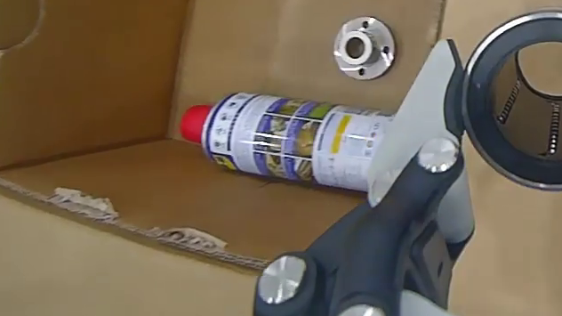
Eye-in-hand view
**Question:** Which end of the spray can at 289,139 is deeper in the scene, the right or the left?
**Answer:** left

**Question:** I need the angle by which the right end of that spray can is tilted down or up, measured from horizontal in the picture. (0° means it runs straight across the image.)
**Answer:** down by 11°

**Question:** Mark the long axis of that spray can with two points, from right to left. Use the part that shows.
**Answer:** 383,156 and 181,119

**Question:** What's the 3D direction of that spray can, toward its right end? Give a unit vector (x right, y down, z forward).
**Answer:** (0.82, 0.21, -0.54)

